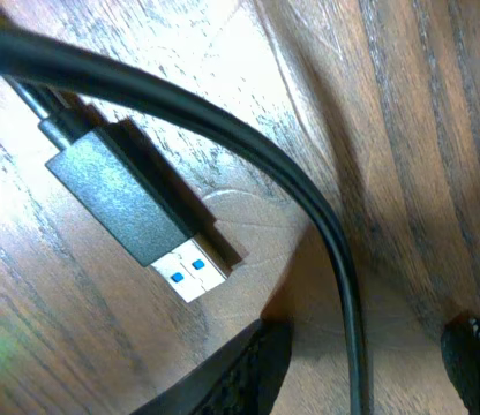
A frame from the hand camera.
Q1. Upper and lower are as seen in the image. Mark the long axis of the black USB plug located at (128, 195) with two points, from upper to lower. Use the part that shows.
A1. (19, 75) and (213, 289)

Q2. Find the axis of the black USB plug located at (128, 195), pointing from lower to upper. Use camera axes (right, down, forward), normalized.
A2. x=-0.60, y=-0.79, z=-0.10

